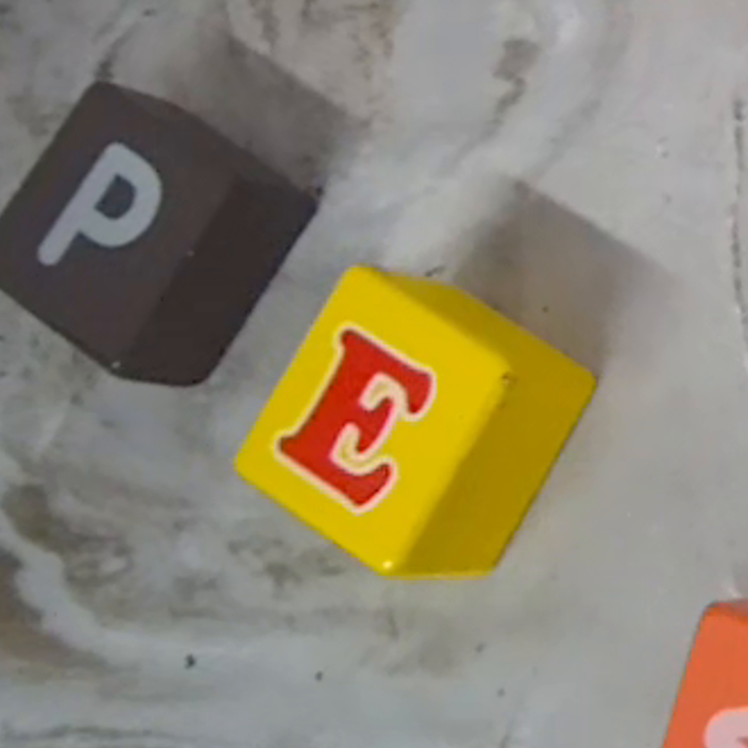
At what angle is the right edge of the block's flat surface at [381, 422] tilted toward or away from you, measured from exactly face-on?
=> 38 deg toward
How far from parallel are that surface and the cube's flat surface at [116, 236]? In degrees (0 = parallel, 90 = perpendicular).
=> 1 deg
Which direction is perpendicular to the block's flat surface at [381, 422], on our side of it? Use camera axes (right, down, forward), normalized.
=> [-0.61, -0.13, -0.78]
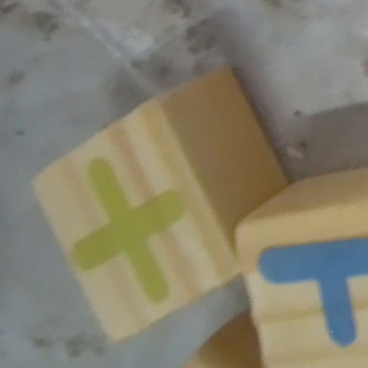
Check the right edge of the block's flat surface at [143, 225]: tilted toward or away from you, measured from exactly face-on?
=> toward
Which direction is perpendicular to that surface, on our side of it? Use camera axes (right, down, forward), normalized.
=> [-0.70, 0.38, -0.61]
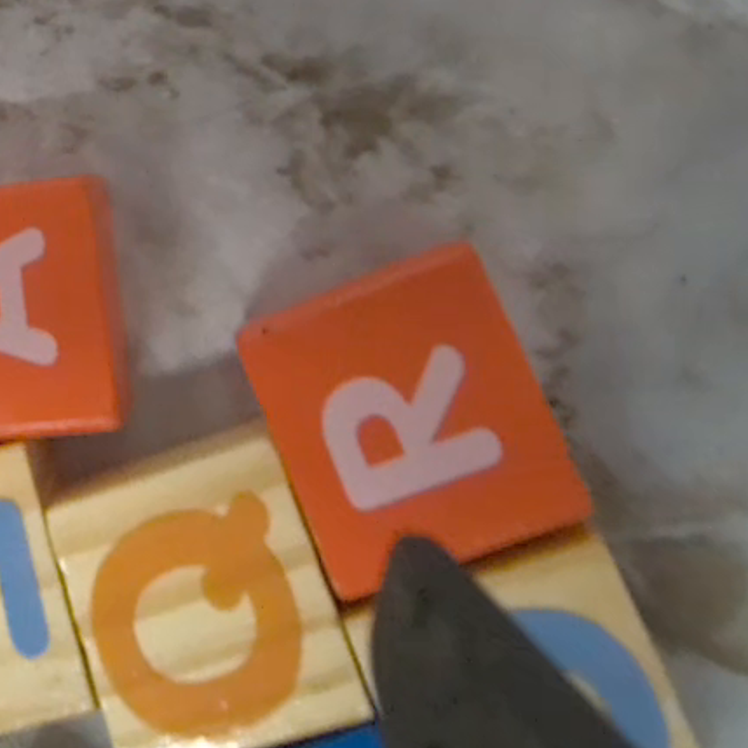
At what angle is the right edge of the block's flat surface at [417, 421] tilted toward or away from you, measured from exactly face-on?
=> 5 deg away
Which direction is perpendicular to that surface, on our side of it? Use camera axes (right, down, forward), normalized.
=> [0.05, 0.11, -0.99]
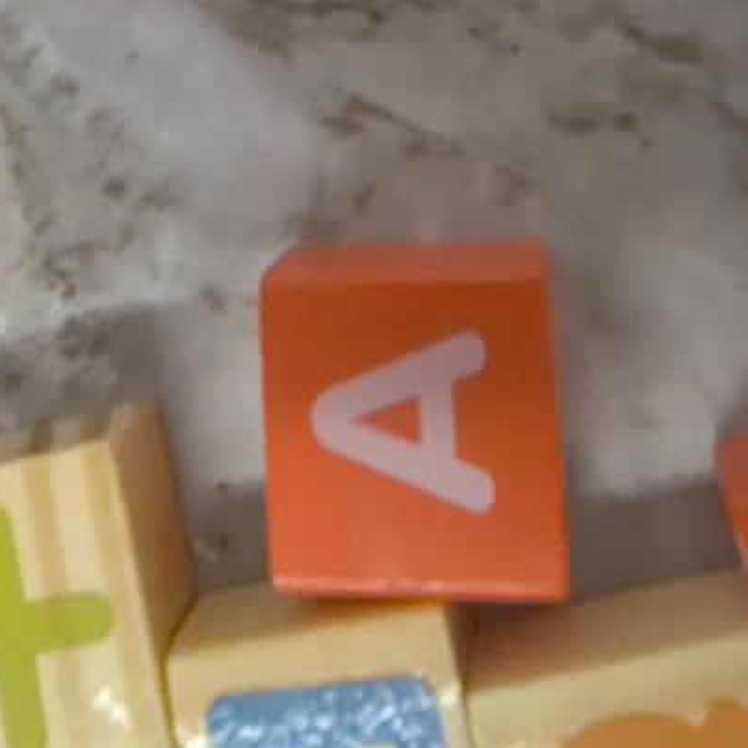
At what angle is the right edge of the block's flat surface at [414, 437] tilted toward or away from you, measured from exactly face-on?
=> 8 deg toward
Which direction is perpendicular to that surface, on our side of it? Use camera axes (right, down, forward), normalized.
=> [-0.16, 0.25, -0.96]
